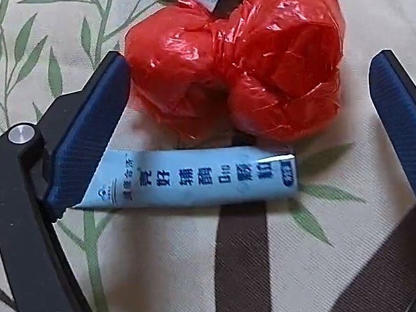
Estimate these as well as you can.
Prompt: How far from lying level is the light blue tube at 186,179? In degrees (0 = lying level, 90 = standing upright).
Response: 7°.

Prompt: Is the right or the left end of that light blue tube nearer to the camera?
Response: Right.

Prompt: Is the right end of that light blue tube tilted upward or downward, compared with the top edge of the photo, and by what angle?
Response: 2° up.

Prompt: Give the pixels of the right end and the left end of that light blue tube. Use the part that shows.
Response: 296,168 and 75,178

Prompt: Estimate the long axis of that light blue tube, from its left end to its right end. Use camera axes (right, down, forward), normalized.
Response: x=0.96, y=-0.09, z=-0.25

